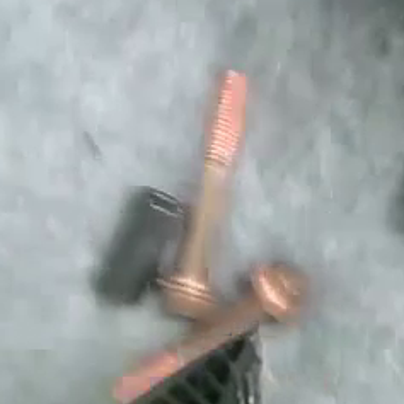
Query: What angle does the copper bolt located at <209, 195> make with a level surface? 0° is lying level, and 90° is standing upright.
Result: 0 deg
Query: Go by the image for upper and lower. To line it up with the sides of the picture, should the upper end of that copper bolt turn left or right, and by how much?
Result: turn it left by 14 deg
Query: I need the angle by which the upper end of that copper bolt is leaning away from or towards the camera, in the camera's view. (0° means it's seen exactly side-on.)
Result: towards by 6 deg
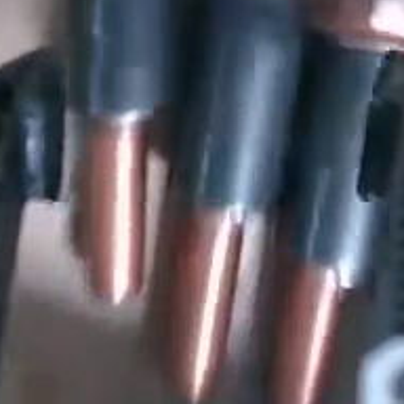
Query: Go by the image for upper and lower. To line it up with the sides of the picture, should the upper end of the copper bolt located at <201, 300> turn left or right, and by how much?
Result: turn it left by 8 deg
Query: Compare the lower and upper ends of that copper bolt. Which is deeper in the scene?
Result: lower
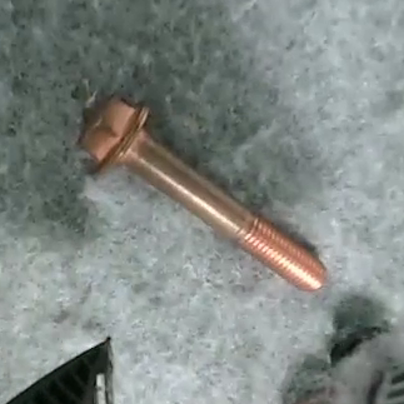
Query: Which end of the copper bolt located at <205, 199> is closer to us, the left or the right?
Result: left
